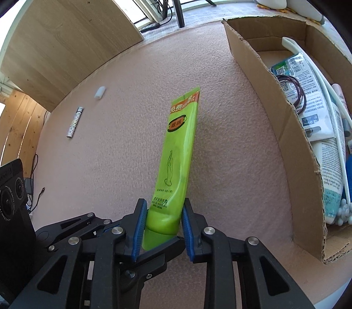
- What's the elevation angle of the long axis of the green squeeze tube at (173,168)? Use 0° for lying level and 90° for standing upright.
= 4 deg
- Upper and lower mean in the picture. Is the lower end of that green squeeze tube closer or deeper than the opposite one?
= Closer
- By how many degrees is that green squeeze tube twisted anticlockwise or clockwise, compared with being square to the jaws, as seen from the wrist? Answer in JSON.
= {"direction": "clockwise", "degrees": 13}
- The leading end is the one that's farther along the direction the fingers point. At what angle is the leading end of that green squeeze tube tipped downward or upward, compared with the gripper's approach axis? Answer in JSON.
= {"direction": "up", "degrees": 62}
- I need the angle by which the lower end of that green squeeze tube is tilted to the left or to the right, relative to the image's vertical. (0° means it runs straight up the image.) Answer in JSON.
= {"direction": "left", "degrees": 11}
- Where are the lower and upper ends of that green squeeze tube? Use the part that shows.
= (156,252) and (187,84)
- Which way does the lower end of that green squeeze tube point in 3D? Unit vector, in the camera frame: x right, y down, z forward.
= (-0.17, 0.93, -0.32)
